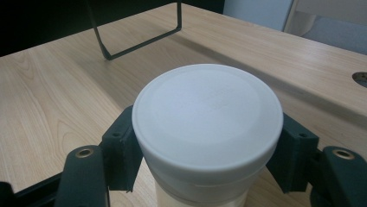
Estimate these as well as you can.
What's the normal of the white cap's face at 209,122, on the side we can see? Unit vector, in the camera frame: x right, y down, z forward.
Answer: (-0.05, -0.70, -0.72)
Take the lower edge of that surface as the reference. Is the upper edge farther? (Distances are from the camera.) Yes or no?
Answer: yes
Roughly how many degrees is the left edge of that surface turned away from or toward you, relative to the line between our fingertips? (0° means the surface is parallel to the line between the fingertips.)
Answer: away by 3 deg
